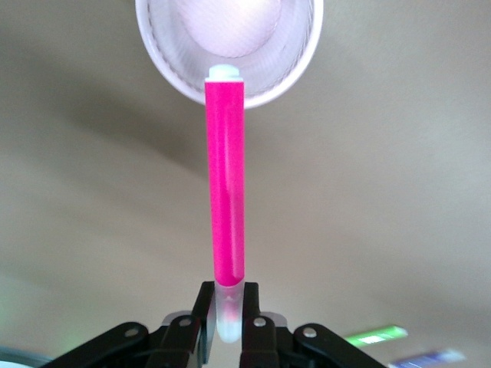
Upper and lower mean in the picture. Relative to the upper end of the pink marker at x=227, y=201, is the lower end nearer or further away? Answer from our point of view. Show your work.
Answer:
Ends: lower x=231, y=341; upper x=223, y=65
Axis, upper to lower (right, down, forward): [0.00, 0.93, 0.36]
Result: Further away
